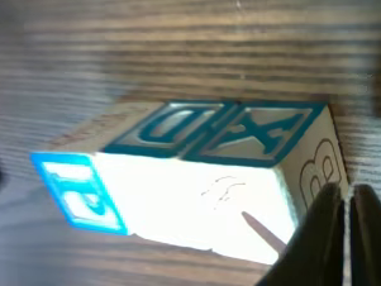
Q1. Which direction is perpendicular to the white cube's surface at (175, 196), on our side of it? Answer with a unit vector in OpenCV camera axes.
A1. (-0.60, 0.52, -0.60)

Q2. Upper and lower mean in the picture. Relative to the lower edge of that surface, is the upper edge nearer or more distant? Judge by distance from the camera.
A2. Nearer

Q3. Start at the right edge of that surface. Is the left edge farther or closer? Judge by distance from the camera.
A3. Farther

